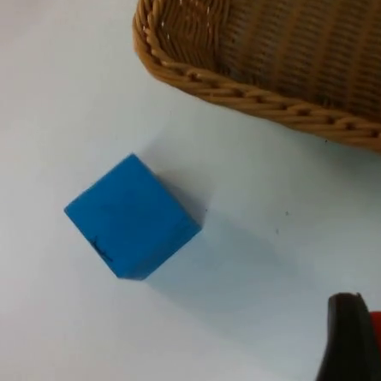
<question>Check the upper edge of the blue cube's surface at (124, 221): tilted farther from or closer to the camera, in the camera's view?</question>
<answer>farther from the camera</answer>
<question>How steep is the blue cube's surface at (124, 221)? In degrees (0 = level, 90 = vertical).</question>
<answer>0°</answer>
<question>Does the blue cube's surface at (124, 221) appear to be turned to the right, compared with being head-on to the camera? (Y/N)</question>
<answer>N</answer>
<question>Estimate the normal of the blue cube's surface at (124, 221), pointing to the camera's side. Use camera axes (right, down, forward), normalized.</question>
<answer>[-0.16, -0.19, -0.97]</answer>
